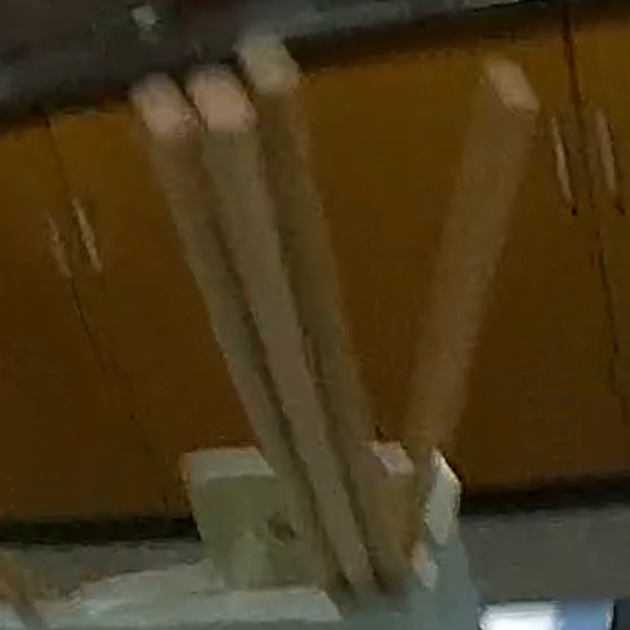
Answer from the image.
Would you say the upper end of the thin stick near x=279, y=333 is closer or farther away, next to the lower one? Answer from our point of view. closer
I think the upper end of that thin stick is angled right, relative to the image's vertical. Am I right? nope
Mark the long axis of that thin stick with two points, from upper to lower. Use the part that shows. x=212, y=70 and x=362, y=593
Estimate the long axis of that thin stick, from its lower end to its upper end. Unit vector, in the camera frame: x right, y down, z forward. x=-0.18, y=-0.70, z=-0.69
